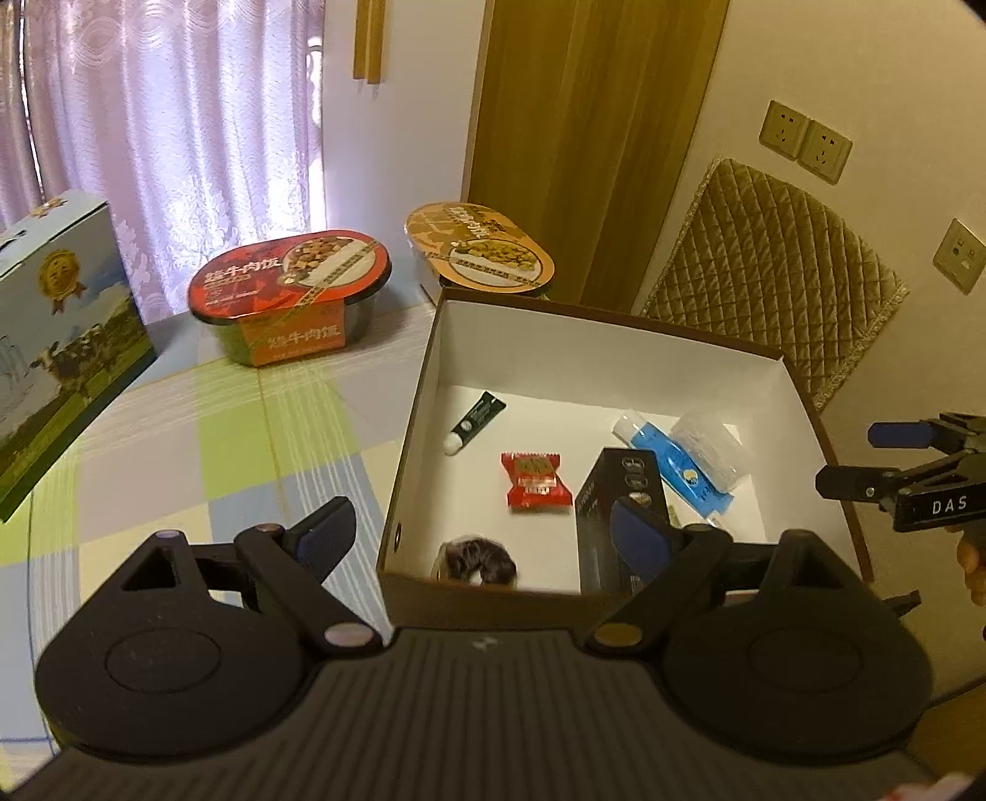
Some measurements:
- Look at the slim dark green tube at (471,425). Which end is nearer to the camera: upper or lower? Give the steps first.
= Ends: lower (444,453); upper (497,397)
Axis, upper to lower (right, down, forward): x=-0.52, y=0.55, z=-0.65
Result: the lower end
